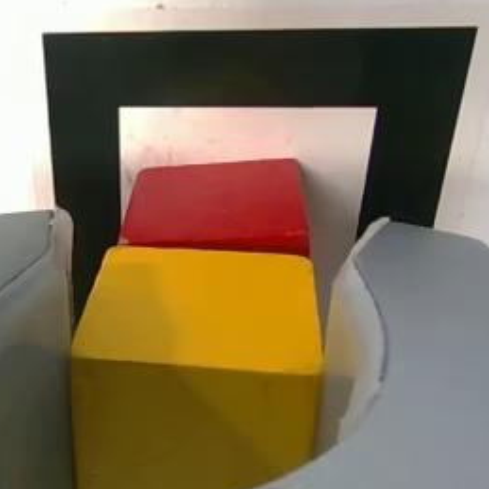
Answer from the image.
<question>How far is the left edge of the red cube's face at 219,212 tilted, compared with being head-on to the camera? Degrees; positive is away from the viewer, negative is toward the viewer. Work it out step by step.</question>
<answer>Normal (right, down, forward): x=0.00, y=-0.88, z=-0.47
Result: 3</answer>
